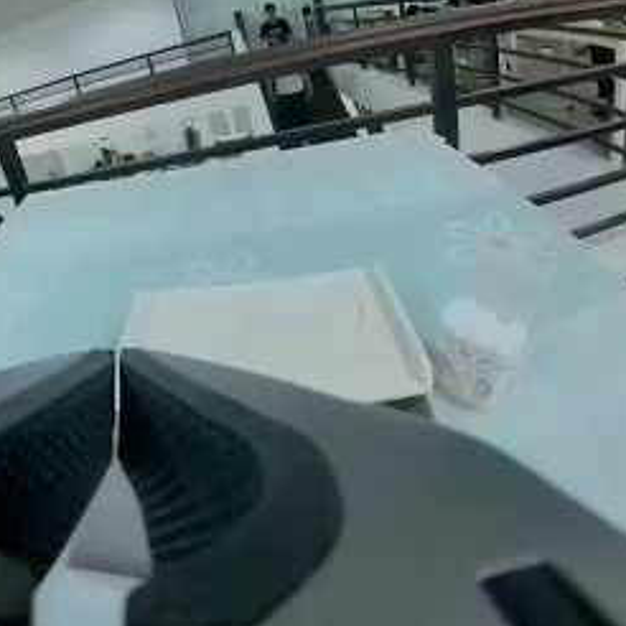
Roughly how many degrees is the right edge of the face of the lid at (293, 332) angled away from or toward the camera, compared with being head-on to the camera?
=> Toward by 3 deg
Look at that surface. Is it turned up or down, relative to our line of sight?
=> Up
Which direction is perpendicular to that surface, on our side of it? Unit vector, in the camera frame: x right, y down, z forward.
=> (-0.02, -0.70, -0.72)
